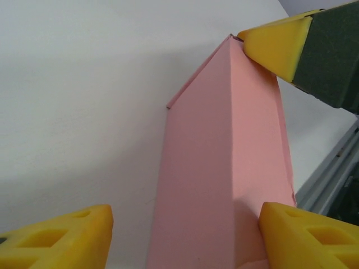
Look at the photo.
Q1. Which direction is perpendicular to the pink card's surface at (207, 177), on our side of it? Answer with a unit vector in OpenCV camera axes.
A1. x=-0.86, y=-0.32, z=-0.39

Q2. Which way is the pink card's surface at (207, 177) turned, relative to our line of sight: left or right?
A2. left

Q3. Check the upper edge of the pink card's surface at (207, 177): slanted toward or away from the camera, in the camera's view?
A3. away from the camera

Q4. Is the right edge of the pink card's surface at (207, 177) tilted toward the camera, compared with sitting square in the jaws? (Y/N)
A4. Y

